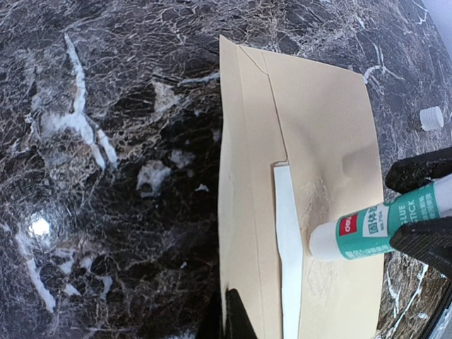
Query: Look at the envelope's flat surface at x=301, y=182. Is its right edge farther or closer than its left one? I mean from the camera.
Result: farther
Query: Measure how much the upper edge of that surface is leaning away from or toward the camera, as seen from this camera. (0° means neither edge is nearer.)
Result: 3 degrees away from the camera
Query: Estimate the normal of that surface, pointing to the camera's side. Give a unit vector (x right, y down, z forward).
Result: (0.37, -0.09, -0.92)
